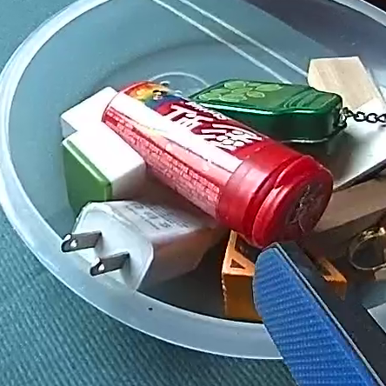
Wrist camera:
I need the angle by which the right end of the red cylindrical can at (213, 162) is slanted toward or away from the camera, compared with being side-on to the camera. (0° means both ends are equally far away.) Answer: toward the camera by 37°
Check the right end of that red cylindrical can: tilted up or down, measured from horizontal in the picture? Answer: down
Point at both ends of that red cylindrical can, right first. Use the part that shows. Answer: (313, 229) and (112, 96)
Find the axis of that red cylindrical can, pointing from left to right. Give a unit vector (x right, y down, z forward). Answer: [0.66, 0.49, -0.57]
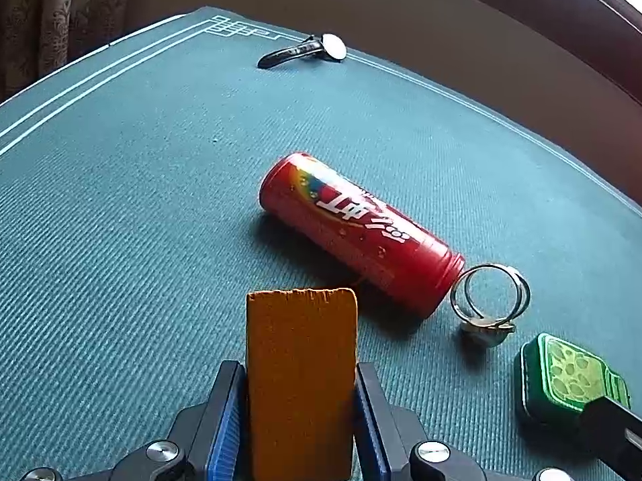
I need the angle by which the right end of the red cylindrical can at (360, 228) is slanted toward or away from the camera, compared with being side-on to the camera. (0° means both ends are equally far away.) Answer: toward the camera by 11°
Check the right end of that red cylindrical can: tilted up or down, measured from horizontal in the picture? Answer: down
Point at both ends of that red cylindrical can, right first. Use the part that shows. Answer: (449, 289) and (270, 169)
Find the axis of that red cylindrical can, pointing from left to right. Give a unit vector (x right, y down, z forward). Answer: [0.80, 0.55, -0.23]
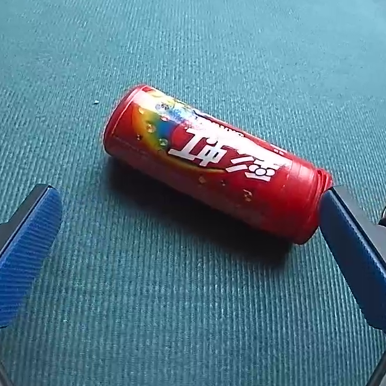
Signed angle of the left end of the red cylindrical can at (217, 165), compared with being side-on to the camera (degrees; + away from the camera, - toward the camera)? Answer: -2
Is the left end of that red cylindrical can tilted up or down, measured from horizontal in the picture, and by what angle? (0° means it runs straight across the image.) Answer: up by 26°
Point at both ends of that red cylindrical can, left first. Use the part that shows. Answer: (113, 111) and (323, 215)
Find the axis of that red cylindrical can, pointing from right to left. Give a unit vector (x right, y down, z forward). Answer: [-0.89, -0.46, 0.00]
